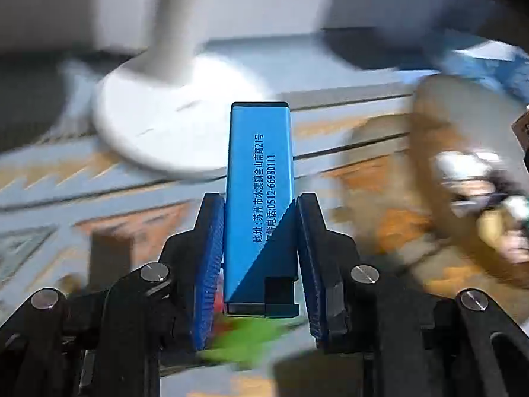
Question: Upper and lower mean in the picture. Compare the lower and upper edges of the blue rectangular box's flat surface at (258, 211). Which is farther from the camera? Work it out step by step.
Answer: Normal (right, down, forward): [0.04, -0.33, -0.94]
Result: Upper.

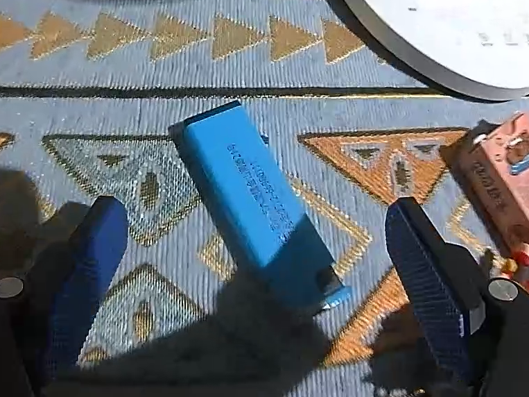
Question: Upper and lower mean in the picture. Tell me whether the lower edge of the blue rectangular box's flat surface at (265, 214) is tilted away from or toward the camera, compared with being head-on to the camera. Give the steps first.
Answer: Normal (right, down, forward): [0.17, -0.32, -0.93]
Result: Toward.

